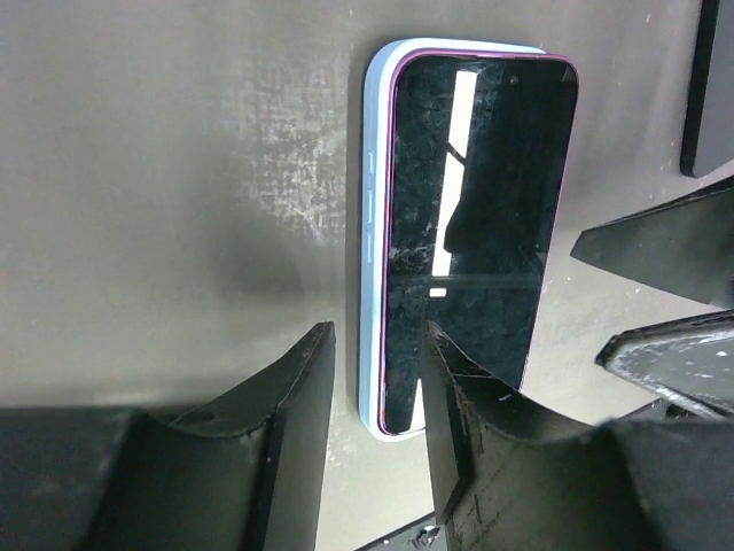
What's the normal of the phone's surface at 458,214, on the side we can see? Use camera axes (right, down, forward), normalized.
[0.37, 0.39, -0.85]
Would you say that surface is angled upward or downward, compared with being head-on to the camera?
Down.
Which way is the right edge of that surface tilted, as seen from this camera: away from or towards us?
Away.
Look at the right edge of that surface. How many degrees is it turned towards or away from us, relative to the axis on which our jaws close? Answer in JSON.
{"direction": "away", "degrees": 23}
